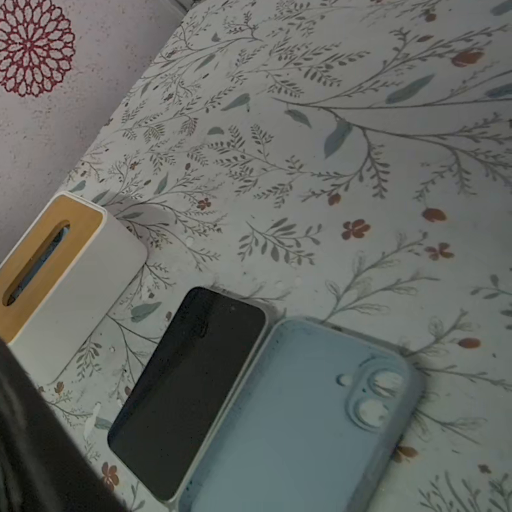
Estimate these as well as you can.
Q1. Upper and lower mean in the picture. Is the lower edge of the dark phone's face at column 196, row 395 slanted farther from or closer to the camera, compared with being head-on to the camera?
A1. Closer

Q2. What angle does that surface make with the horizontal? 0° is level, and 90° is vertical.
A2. 2°

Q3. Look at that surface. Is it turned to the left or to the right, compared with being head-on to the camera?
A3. Left

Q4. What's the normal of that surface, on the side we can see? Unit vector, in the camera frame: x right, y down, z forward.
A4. x=-0.52, y=-0.52, z=-0.68

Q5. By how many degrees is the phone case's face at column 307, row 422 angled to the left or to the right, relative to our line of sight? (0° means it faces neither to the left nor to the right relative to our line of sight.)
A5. Left by 31°

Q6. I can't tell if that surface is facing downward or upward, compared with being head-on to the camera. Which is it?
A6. Up

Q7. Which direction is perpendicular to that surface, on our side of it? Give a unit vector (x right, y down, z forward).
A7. x=-0.53, y=-0.55, z=-0.65

